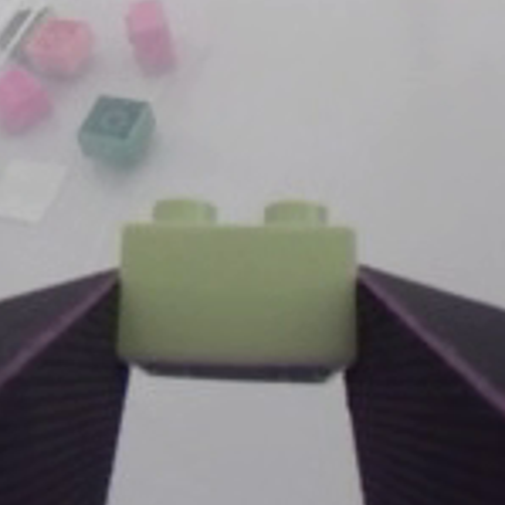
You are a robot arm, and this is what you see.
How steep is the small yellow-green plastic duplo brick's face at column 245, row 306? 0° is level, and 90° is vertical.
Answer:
35 deg
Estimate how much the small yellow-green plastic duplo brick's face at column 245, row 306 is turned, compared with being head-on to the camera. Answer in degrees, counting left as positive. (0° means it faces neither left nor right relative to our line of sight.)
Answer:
0
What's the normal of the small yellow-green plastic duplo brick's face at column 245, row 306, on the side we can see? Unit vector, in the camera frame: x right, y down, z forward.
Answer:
x=0.00, y=-0.03, z=-1.00
